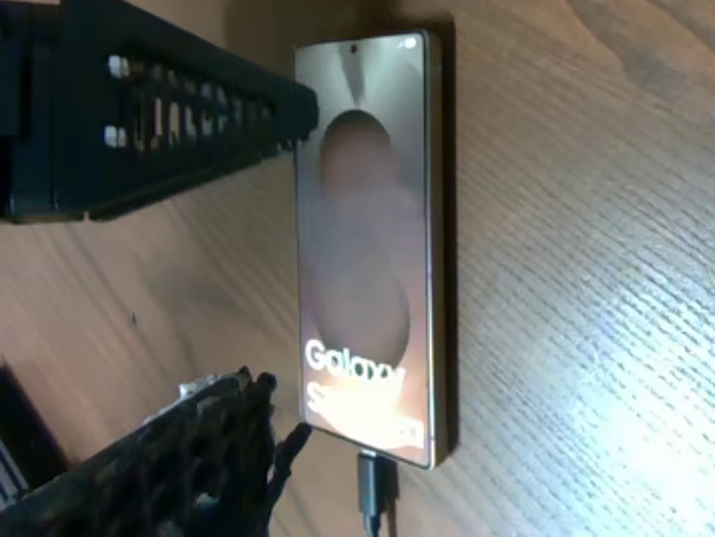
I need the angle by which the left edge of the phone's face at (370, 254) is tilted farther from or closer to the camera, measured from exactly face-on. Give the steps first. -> Normal (right, down, forward): [-0.76, 0.16, -0.63]
Result: 49 deg farther
